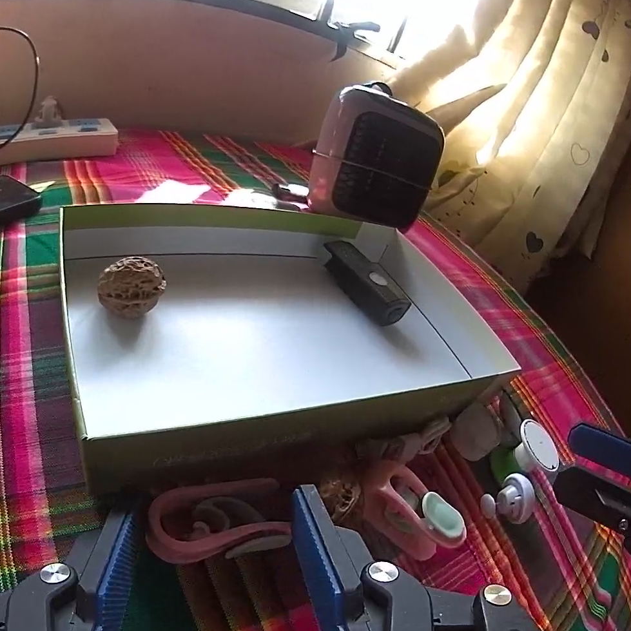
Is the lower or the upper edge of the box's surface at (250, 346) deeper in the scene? Upper.
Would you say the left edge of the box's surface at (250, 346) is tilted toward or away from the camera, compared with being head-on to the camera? Toward.
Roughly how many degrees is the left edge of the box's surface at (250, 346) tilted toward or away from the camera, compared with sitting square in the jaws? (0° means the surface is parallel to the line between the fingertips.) Toward by 12 deg.
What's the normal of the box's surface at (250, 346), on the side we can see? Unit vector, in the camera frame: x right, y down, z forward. [0.39, -0.74, -0.55]
